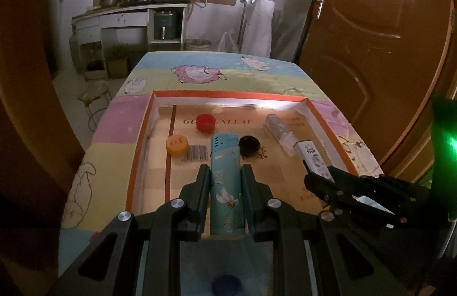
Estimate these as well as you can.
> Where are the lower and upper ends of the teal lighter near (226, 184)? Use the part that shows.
(228, 235) and (225, 133)
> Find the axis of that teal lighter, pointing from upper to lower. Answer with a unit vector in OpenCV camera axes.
[0.03, 0.86, -0.51]
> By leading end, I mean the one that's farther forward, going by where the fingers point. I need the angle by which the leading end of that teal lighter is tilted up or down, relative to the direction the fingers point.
up by 36°
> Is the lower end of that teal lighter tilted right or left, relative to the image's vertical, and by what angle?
right by 2°
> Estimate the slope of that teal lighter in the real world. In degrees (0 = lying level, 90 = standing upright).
10°
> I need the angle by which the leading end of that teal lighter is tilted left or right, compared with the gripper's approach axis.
left by 2°
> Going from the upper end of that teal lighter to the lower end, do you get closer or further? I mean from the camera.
closer
